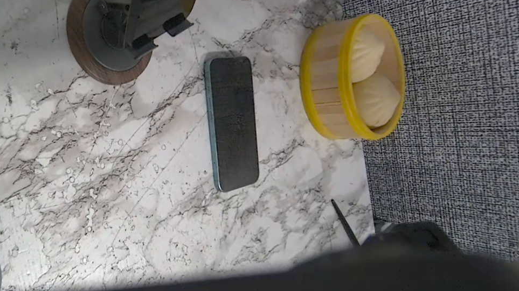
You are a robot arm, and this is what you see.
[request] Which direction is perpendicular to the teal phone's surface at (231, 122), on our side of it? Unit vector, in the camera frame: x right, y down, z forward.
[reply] (0.79, 0.04, -0.62)
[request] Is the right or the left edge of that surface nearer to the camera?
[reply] Left.
